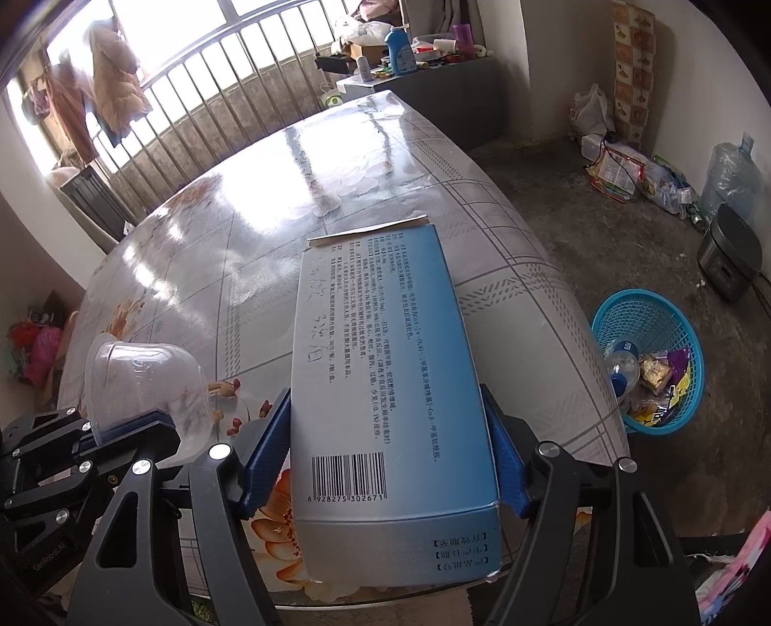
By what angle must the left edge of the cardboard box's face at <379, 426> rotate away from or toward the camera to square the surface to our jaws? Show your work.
Normal (right, down, forward): x=-0.19, y=-0.59, z=-0.79
Line between the fingertips: x=1.00, y=0.00, z=0.01
Result: turn it 12° toward the camera
